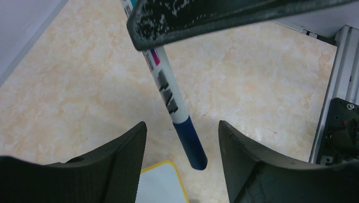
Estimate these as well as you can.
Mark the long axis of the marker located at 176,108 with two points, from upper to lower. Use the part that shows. 151,48 and 203,169
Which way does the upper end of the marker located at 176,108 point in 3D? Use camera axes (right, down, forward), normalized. (-0.34, -0.83, -0.44)
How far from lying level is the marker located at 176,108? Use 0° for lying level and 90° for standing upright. 40°.
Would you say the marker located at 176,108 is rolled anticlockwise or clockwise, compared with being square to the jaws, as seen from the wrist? Anticlockwise.
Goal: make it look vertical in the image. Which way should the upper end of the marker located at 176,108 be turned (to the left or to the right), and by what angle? Turn it 23° to the right.
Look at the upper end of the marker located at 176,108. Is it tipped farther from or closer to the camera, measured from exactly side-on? Closer to the camera.
